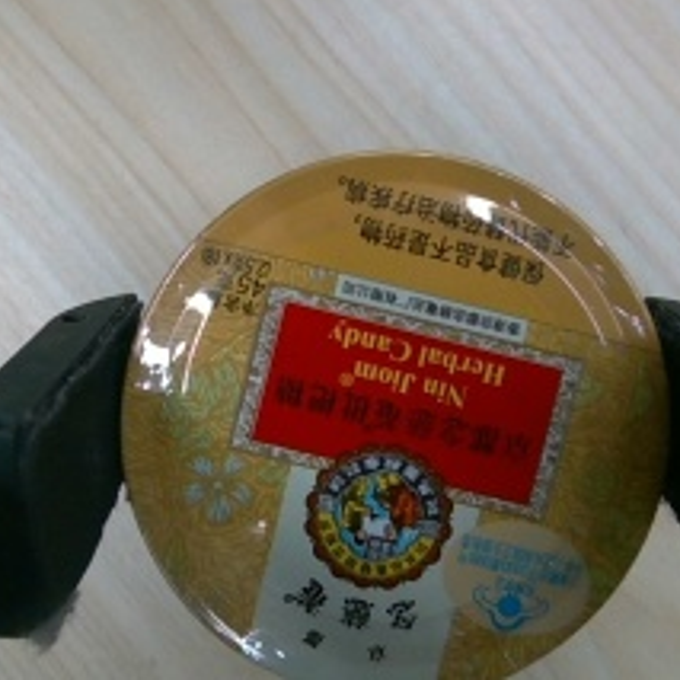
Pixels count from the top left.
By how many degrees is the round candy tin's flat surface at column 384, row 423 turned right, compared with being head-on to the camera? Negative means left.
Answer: 6
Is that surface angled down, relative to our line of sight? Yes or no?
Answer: Yes
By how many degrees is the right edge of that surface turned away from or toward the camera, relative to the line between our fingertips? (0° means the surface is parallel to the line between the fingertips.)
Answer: 1° away from the camera
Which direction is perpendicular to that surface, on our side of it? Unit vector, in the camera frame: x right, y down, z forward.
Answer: x=0.04, y=0.09, z=-0.99
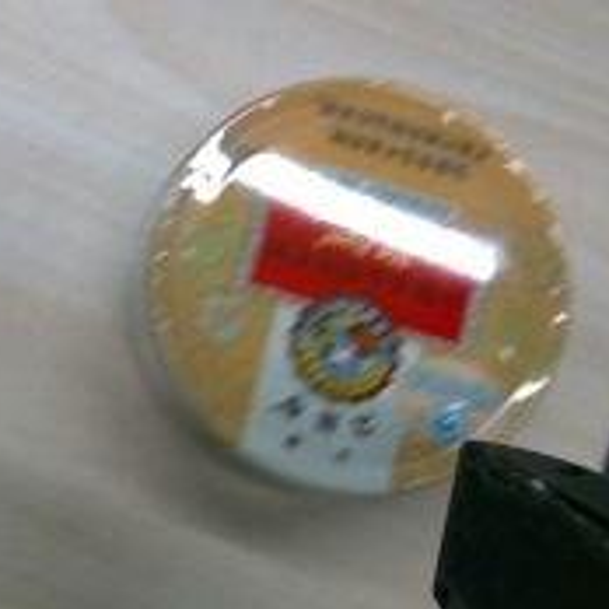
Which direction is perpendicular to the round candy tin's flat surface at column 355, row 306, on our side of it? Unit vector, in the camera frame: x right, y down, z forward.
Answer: x=0.25, y=-0.16, z=-0.95
